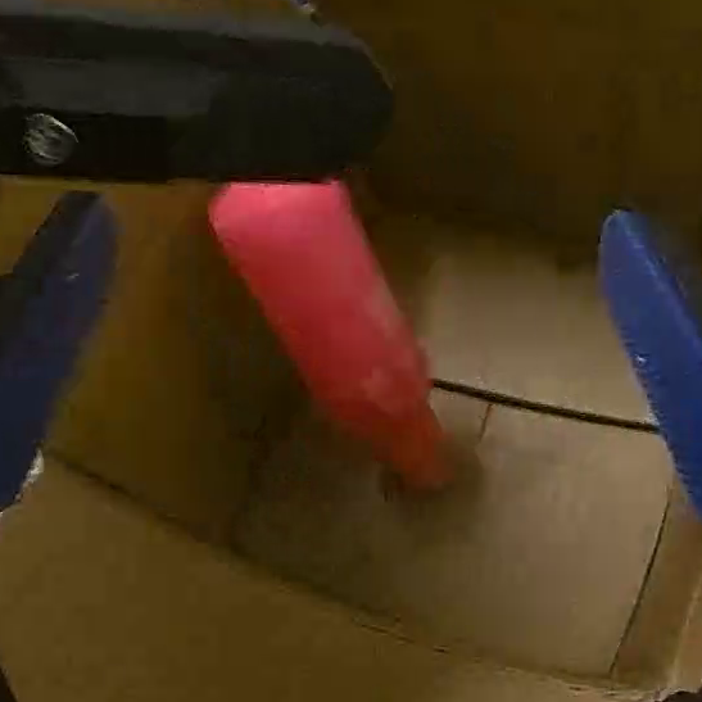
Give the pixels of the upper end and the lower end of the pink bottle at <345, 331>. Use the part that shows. <259, 169> and <434, 489>
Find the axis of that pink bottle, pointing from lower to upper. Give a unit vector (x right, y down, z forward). (-0.37, -0.70, -0.61)
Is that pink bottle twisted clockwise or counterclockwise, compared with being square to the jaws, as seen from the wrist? CCW
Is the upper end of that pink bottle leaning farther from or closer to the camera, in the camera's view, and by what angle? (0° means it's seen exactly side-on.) closer by 39 deg
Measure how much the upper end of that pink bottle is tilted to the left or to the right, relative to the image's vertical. left by 29 deg
